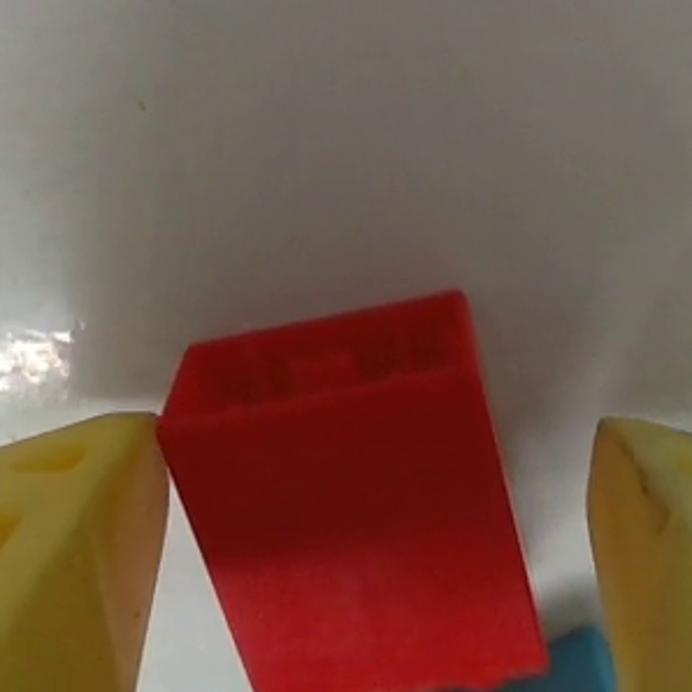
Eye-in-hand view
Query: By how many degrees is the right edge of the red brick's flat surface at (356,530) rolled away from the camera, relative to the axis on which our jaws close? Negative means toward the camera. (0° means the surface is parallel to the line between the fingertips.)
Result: -1
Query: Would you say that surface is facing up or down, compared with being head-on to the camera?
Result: Down.
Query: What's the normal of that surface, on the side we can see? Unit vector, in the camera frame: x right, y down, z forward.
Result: [-0.05, 0.50, -0.87]
